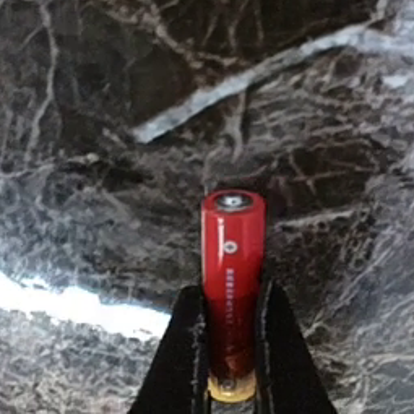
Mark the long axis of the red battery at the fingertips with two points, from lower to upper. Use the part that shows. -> x=233, y=401 and x=231, y=190
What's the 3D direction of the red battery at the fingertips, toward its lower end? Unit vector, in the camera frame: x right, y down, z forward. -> (0.02, 0.92, 0.39)
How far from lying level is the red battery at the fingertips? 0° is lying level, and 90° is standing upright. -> 5 deg
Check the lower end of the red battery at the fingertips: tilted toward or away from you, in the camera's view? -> away from me
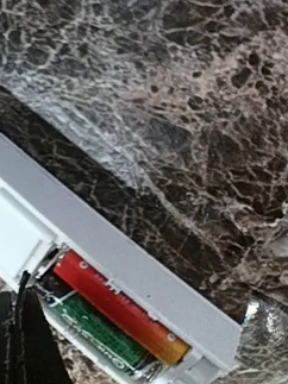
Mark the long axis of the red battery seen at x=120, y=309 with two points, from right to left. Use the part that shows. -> x=181, y=358 and x=60, y=259
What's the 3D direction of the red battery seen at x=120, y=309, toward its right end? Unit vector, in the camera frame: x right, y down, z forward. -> (0.79, 0.60, -0.11)
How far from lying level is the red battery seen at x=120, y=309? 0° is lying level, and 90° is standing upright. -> 1 deg
